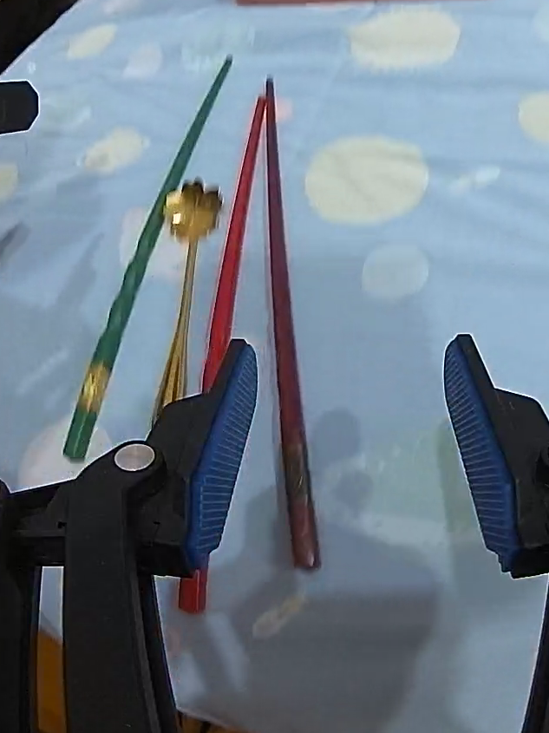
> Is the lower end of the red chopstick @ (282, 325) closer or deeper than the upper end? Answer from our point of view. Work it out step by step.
Ends: lower (307, 570); upper (269, 78)
Axis, upper to lower (right, down, forward): x=0.06, y=0.89, z=-0.45
Result: Closer.
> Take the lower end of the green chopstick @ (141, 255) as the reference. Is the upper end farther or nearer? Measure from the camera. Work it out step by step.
Ends: upper (230, 56); lower (72, 460)
Axis, lower to upper (right, down, forward): x=0.18, y=-0.91, z=0.38
Result: Farther.
